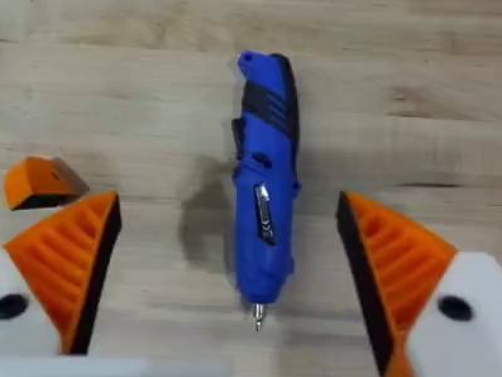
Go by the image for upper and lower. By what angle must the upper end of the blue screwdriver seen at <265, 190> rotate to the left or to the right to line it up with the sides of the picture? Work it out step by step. Ends: upper <270, 52>; lower <260, 329>
Result: Turn it 2° to the left
